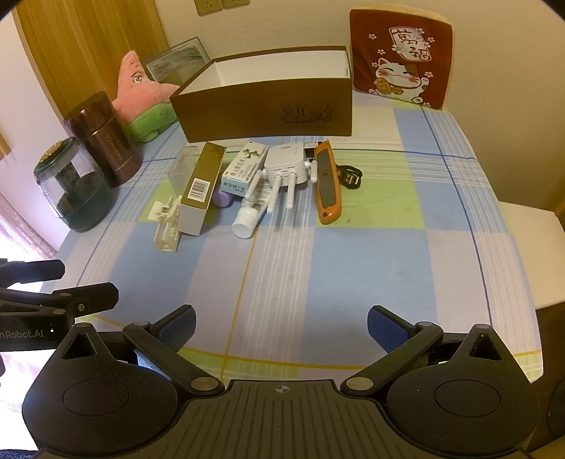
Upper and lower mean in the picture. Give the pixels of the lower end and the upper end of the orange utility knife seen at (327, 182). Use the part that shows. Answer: (332, 223) and (322, 141)
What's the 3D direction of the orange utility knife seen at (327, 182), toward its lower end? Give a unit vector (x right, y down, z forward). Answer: (-0.01, 0.87, -0.50)
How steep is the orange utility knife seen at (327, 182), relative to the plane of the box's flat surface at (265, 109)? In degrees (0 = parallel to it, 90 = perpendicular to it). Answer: 80°.
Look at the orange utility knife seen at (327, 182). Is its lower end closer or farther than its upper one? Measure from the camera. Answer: Closer.
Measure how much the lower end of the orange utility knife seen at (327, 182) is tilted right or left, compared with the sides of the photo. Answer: 7° right.
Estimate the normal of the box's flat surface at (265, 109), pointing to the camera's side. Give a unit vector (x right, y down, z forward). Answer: (-0.16, 0.82, -0.56)
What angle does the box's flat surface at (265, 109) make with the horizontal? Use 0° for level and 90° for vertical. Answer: 87°.
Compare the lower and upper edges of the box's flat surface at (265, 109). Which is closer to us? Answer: The upper edge.
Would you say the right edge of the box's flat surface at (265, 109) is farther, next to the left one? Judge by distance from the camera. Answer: No.
